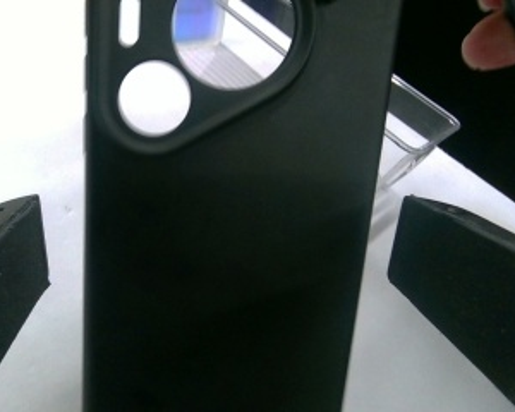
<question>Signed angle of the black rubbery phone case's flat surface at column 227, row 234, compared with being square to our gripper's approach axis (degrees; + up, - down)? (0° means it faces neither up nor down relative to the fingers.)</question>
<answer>6</answer>
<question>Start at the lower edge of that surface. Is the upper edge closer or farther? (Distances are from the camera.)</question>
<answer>closer</answer>
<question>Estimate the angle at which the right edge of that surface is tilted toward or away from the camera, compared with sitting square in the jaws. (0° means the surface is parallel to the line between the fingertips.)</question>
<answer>away from the camera by 1 degree</answer>
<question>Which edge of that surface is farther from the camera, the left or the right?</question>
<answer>the right edge</answer>
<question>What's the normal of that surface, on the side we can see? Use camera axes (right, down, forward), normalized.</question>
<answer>[0.22, 0.20, -0.95]</answer>
